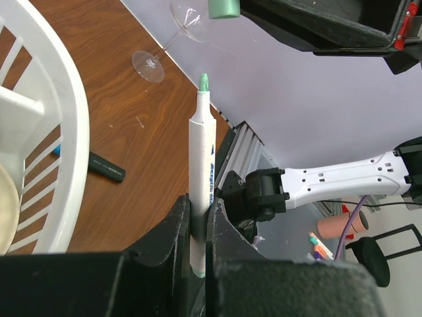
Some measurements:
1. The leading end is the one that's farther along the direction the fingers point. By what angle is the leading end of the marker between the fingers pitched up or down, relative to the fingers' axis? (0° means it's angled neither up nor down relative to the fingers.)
Up by 61 degrees.
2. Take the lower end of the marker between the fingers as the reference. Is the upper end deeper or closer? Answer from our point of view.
Closer.
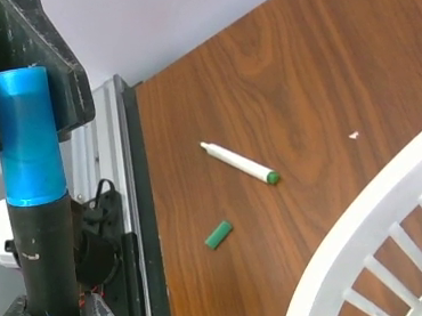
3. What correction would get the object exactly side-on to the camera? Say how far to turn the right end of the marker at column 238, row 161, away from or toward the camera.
Turn it away from the camera by 37 degrees.
